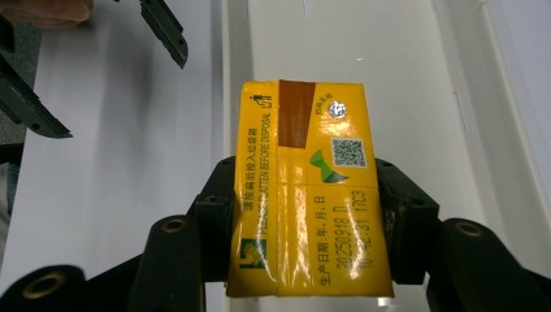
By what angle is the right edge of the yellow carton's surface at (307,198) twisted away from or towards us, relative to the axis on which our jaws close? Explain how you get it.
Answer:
Normal (right, down, forward): [0.00, -0.34, -0.94]
Line between the fingertips: [1.00, 0.01, 0.01]
Result: 1 degree towards us
